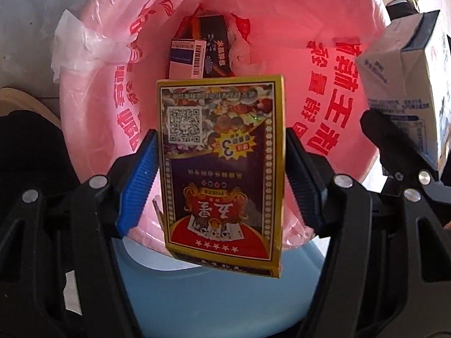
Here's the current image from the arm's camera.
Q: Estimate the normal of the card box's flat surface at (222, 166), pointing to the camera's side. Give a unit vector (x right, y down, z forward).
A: x=-0.28, y=0.22, z=-0.93
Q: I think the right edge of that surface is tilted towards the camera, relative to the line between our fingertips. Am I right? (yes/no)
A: Yes
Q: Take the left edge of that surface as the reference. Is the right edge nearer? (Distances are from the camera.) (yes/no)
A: Yes
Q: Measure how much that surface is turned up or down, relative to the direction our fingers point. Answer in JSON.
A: {"direction": "up", "degrees": 24}
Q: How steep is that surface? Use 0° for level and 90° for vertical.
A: 40°
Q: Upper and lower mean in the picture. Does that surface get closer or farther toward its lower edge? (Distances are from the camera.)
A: Farther
